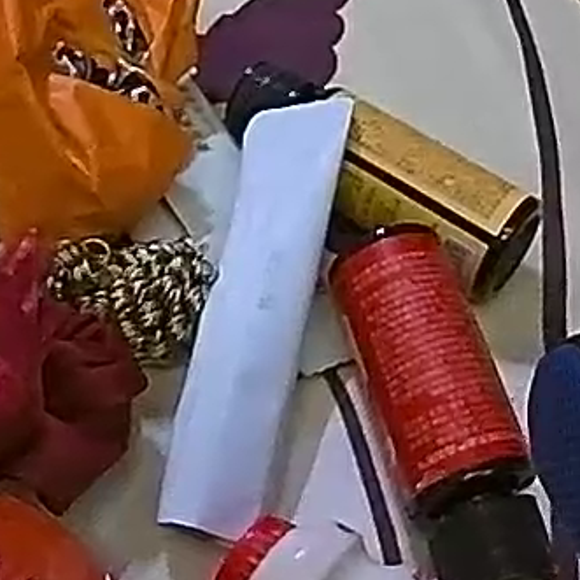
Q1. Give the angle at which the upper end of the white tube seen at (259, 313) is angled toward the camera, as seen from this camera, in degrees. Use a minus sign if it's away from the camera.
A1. -28

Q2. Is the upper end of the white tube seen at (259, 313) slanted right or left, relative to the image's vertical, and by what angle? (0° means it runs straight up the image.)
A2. right by 14 degrees

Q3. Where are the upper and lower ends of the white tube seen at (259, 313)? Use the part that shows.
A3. (310, 89) and (201, 533)

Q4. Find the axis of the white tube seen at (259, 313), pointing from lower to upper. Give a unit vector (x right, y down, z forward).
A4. [0.19, -0.86, 0.48]

